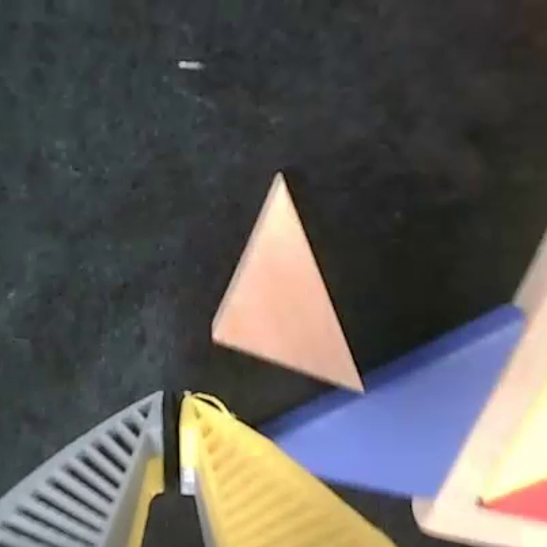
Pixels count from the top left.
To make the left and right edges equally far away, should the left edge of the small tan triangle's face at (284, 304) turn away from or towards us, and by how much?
turn it 8 degrees away from us
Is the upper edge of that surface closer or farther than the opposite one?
closer
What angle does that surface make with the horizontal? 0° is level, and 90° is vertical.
1 degree
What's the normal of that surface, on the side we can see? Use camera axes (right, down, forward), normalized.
x=0.11, y=0.33, z=-0.94
